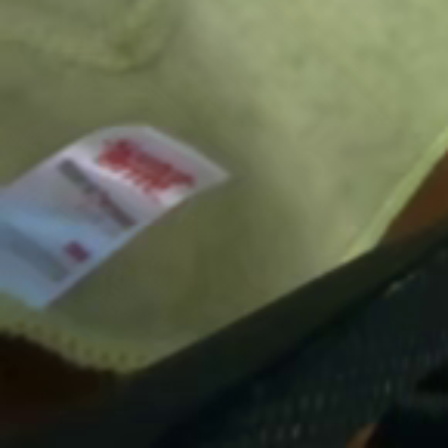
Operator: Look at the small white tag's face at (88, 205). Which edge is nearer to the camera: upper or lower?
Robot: lower
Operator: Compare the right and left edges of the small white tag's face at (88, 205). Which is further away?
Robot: right
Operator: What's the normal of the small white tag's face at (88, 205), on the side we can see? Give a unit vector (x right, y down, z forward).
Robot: (0.42, -0.29, -0.86)
